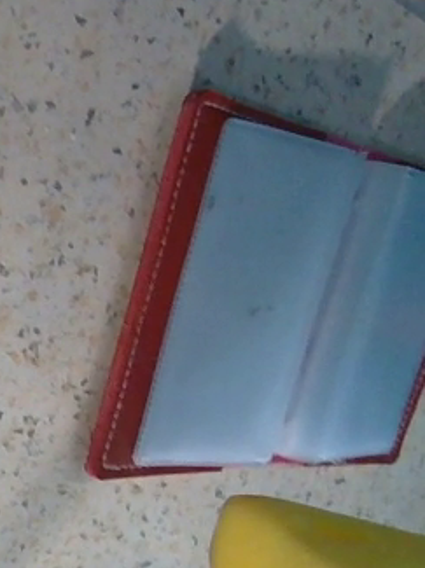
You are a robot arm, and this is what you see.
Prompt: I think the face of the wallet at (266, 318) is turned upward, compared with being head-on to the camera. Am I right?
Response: No.

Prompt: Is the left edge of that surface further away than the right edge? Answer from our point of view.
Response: No.

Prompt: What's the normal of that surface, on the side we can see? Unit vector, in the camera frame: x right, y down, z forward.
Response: x=0.76, y=0.24, z=-0.61

